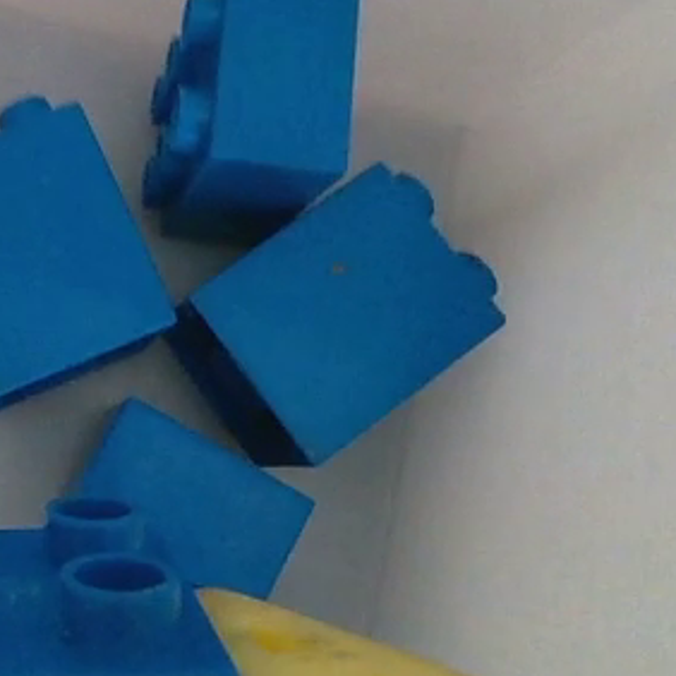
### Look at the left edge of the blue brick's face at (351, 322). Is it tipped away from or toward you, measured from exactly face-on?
toward me

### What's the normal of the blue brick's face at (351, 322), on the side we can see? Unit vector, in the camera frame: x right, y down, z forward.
[0.36, -0.12, -0.93]

